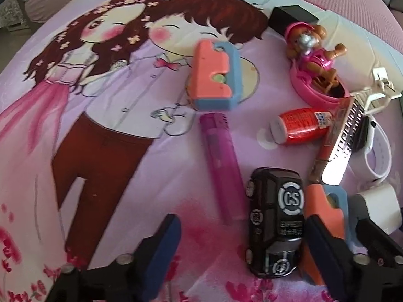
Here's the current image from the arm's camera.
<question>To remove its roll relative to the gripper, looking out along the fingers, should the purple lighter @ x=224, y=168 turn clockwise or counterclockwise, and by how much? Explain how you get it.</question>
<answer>Ends: upper x=208, y=113; lower x=241, y=222
Axis, lower to upper (right, down, forward): x=-0.23, y=-0.89, z=0.39
Fingers: x=0.17, y=-0.21, z=0.96
Result: Turn it 20 degrees CW.</answer>
